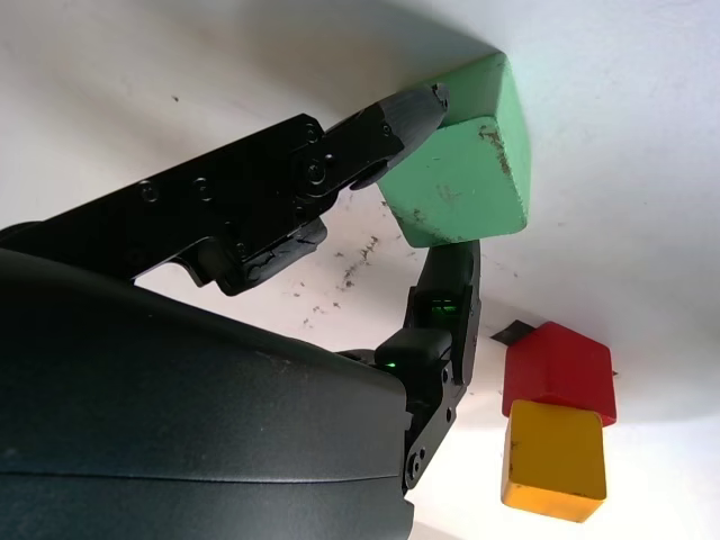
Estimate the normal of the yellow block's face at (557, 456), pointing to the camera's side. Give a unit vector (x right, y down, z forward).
x=-0.15, y=-0.67, z=-0.72
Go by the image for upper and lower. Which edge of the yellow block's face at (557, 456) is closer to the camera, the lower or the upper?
lower
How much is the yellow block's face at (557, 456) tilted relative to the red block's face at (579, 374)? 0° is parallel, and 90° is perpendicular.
27°
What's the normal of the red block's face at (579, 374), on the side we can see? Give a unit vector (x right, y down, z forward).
x=0.29, y=-0.56, z=-0.77
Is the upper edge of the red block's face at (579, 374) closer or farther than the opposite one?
farther
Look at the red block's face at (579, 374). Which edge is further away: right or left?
right
